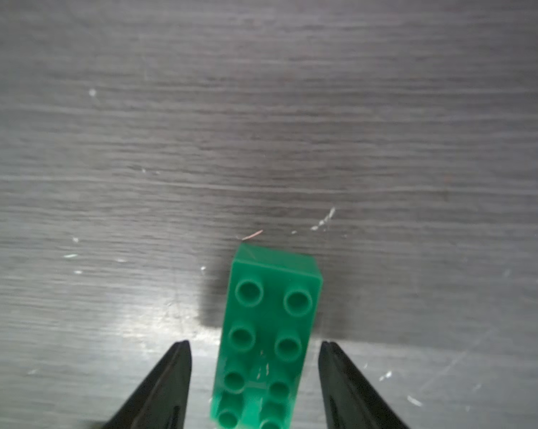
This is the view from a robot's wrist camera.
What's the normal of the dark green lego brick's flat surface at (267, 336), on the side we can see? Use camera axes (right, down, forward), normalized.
(-0.01, 0.14, -0.99)

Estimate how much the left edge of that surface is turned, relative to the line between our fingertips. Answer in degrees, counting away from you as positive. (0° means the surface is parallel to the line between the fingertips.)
2

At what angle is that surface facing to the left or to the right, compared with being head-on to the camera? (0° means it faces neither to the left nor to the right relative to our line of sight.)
2 deg left

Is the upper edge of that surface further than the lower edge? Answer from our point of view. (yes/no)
No

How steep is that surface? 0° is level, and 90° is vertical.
2 deg

